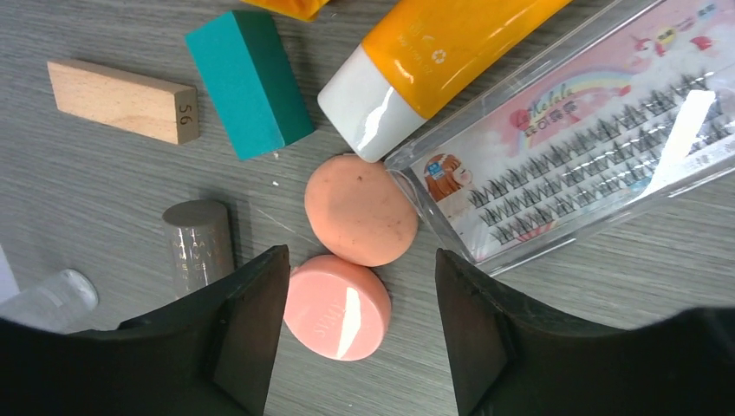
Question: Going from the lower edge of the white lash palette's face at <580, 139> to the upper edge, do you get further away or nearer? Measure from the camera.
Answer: nearer

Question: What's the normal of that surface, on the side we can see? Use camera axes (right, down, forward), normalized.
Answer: [-0.31, 0.40, -0.86]

